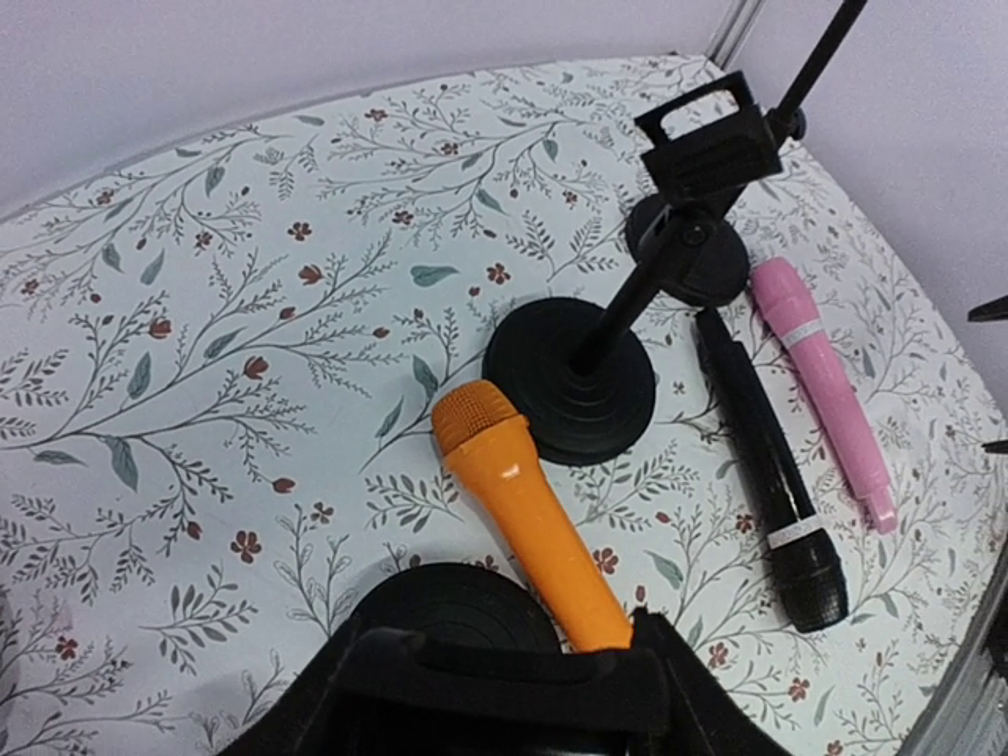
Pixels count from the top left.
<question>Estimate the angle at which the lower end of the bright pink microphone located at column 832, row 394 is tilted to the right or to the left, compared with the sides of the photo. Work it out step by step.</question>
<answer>Ends: lower column 886, row 533; upper column 764, row 262
Result: To the right by 24 degrees.</answer>
